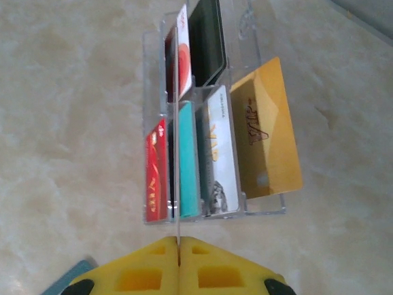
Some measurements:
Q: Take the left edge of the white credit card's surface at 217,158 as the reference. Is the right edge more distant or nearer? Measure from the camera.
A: Nearer
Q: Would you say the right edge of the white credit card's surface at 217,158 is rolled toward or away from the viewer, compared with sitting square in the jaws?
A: Toward
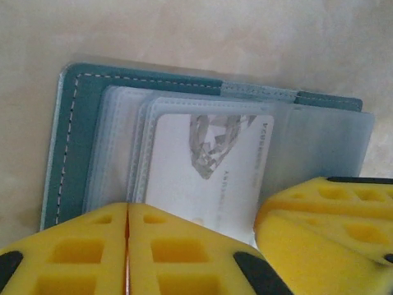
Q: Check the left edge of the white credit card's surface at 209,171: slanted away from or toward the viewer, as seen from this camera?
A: Toward
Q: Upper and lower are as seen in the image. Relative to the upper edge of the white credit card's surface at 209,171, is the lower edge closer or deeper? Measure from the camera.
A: Deeper
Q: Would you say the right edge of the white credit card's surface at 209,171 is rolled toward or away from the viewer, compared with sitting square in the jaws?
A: Away
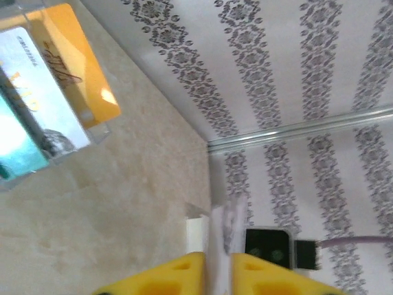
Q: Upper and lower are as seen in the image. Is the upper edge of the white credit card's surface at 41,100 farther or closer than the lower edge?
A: Closer
